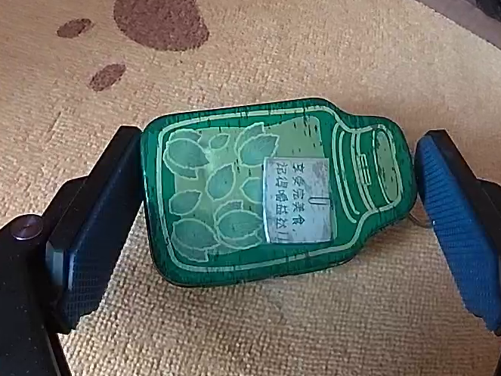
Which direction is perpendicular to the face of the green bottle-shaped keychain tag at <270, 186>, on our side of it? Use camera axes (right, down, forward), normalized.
x=0.03, y=-0.18, z=-0.98
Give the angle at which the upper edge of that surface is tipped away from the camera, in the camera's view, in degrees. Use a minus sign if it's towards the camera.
10
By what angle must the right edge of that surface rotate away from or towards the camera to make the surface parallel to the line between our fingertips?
turn it towards the camera by 5 degrees
